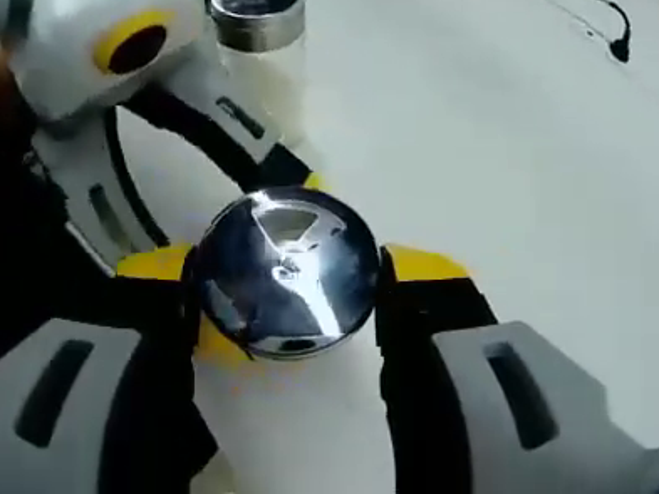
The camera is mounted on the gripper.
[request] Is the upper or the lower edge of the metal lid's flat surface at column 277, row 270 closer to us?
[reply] the lower edge
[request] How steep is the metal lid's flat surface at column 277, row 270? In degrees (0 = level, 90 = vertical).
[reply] 8 degrees
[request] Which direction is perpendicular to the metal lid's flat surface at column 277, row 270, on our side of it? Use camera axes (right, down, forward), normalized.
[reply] [0.10, -0.23, -0.97]
